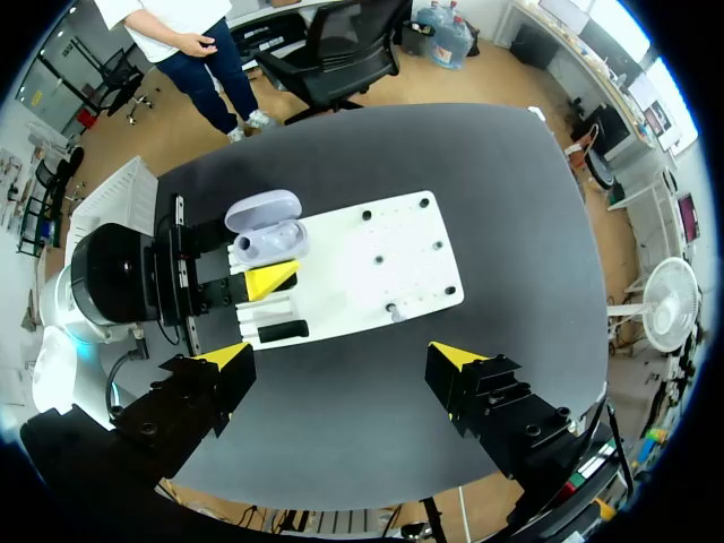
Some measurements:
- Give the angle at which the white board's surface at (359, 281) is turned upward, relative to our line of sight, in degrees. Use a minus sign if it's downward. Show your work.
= Normal (right, down, forward): x=0.01, y=-0.12, z=-0.99
Result: 5
